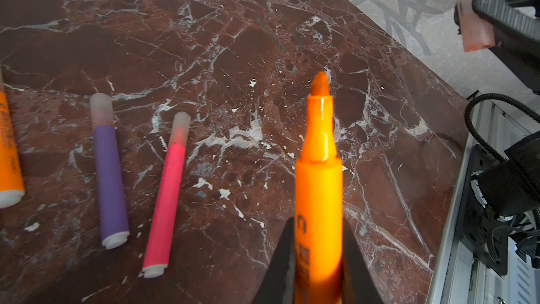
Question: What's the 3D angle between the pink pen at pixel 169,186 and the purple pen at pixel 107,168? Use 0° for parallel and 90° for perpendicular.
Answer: 19 degrees

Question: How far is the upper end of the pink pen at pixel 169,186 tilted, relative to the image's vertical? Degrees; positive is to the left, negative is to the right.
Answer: -10

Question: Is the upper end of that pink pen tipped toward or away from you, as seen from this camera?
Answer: away

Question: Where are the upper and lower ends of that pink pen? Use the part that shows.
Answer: 182,112 and 153,277

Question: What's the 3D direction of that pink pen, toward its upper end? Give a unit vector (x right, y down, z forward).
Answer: (-0.09, -0.89, 0.45)

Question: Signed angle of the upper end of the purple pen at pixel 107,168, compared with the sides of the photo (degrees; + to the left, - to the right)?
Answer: 5

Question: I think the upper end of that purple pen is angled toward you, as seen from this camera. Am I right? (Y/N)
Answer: N

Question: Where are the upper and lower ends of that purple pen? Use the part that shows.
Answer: 101,93 and 115,247

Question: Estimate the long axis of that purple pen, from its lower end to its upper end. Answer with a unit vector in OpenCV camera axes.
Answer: (-0.40, -0.85, 0.35)

